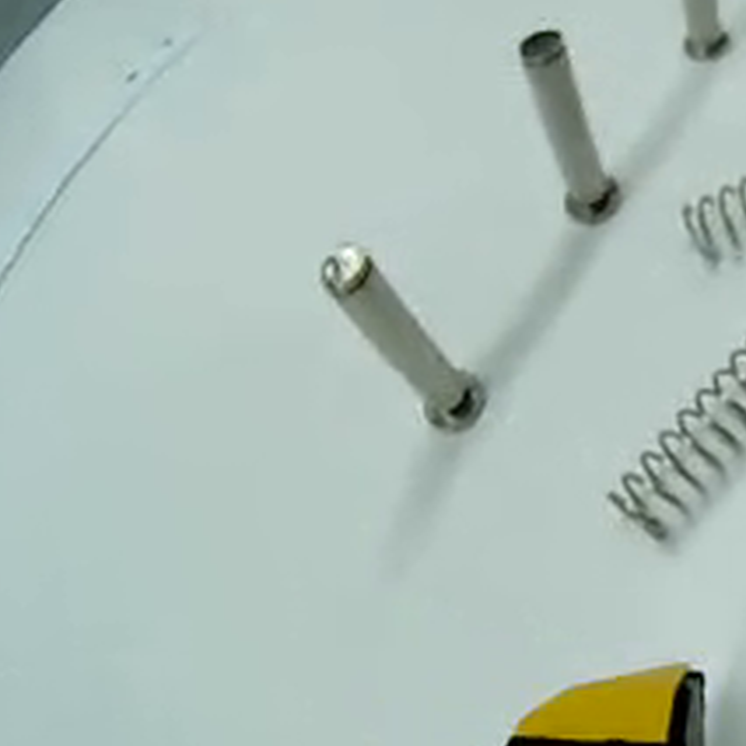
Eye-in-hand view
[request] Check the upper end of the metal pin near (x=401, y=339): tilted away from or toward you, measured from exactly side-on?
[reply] toward
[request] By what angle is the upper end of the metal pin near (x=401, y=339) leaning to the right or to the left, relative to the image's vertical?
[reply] 40° left
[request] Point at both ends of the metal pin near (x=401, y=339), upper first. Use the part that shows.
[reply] (x=334, y=254) and (x=472, y=420)
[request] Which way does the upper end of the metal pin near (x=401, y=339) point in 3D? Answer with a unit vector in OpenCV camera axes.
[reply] x=-0.50, y=-0.48, z=-0.72
